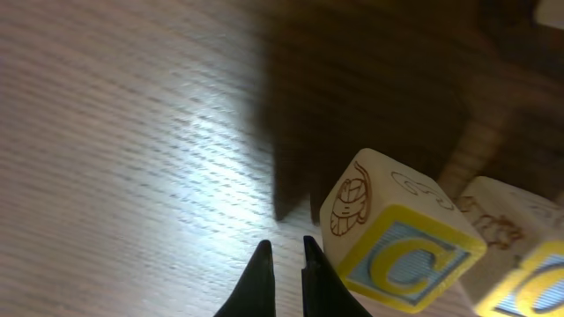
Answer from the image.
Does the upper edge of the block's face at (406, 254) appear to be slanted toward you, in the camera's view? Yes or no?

Yes

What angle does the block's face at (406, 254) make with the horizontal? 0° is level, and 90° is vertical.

5 degrees

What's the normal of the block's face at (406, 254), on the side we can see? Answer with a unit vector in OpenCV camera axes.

(-0.04, 0.36, -0.93)

